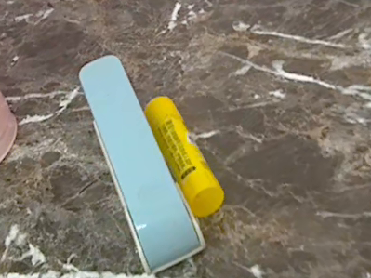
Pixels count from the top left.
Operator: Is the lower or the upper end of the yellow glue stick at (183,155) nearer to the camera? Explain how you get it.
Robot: Ends: upper (155,99); lower (212,214)
Axis, lower to upper (right, down, forward): [-0.36, -0.65, 0.67]
Result: Lower.
